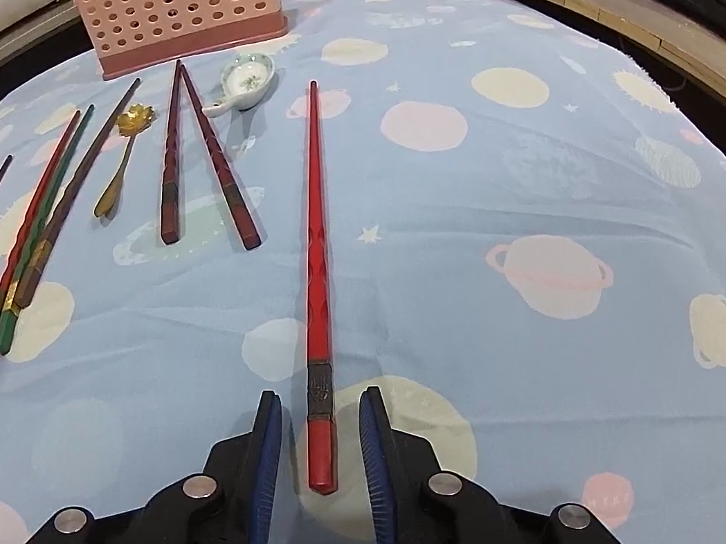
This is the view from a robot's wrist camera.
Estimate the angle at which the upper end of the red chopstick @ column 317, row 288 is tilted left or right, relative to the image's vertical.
Left by 1 deg.
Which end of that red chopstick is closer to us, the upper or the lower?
The lower end.
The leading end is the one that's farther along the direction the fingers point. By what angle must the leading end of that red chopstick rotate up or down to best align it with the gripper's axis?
Turn it down by 38 deg.
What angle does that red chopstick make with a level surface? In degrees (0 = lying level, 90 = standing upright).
1 deg.
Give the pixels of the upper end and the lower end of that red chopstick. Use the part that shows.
column 313, row 81 and column 321, row 494
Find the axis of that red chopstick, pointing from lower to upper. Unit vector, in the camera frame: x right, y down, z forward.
(-0.08, -0.76, 0.65)
